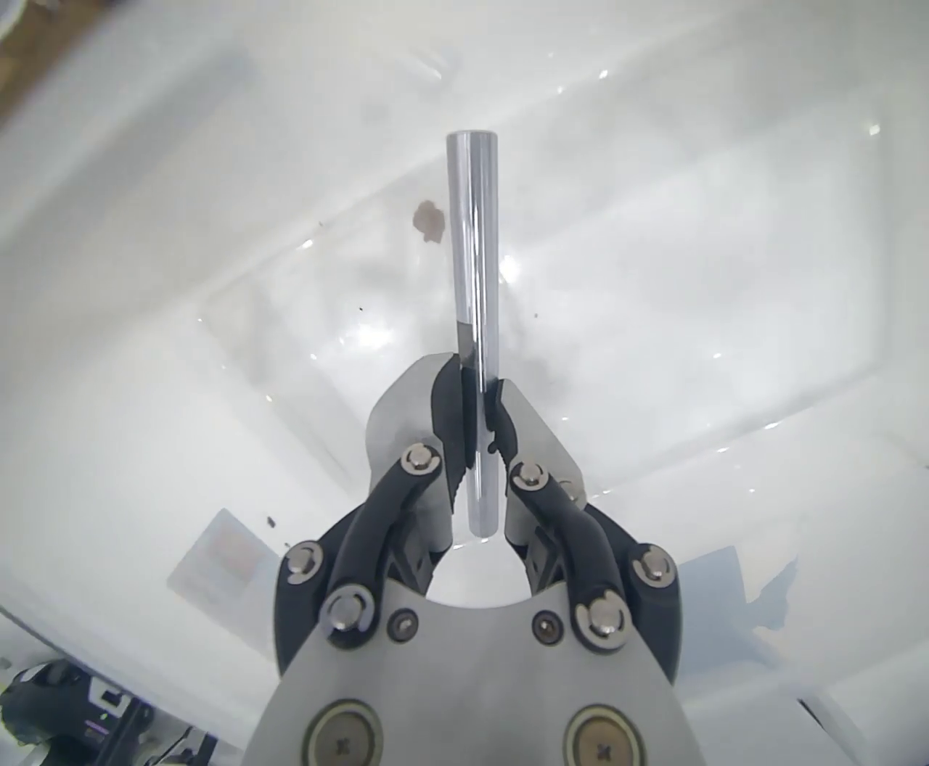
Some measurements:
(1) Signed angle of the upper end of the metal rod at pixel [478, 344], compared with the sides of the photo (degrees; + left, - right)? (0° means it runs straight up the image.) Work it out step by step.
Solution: Ends: upper [473, 130]; lower [481, 537]
Result: 1
